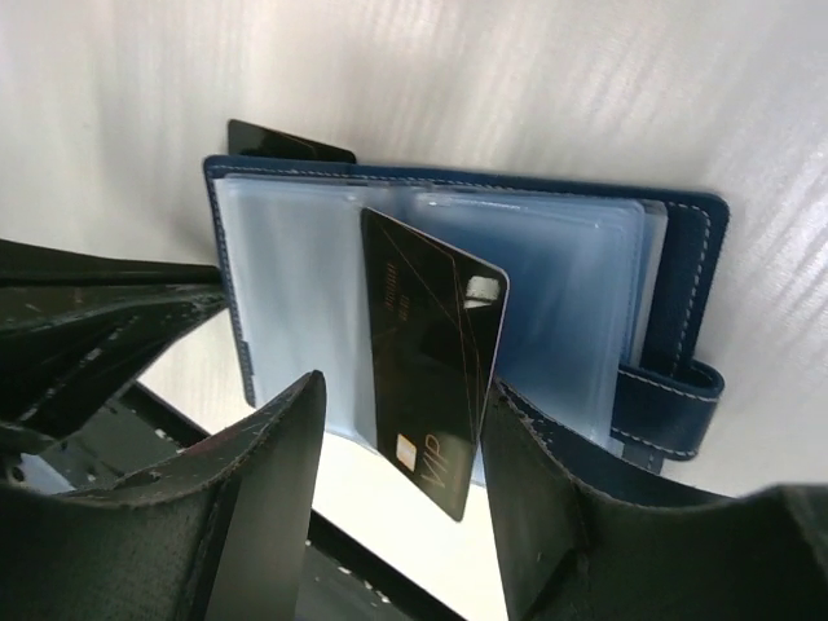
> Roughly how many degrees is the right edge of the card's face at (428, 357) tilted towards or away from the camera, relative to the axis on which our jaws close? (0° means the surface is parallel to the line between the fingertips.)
45 degrees towards.
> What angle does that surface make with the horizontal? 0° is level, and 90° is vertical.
17 degrees.
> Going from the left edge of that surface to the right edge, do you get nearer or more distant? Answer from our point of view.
Nearer.
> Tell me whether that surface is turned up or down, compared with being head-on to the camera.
Down.
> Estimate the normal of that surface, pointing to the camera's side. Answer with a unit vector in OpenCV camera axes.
x=-0.70, y=0.28, z=-0.65
